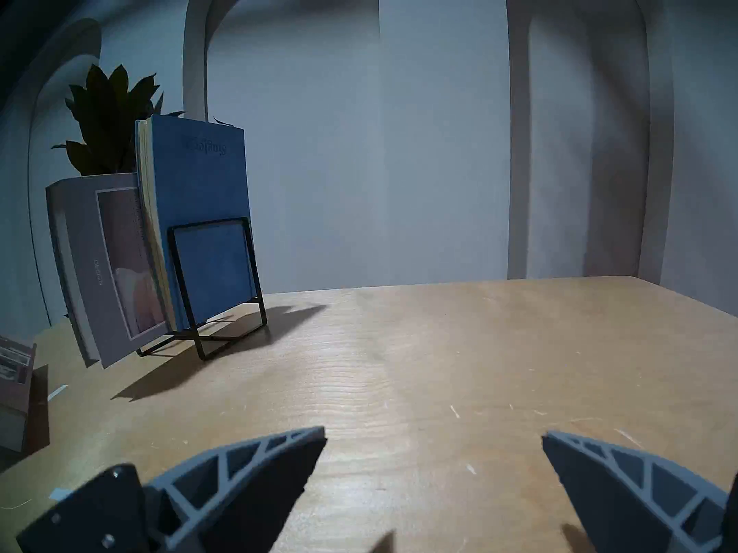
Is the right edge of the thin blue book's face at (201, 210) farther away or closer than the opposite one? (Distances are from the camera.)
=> Farther away.
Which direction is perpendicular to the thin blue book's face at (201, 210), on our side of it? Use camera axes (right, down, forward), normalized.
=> (0.95, 0.05, -0.31)
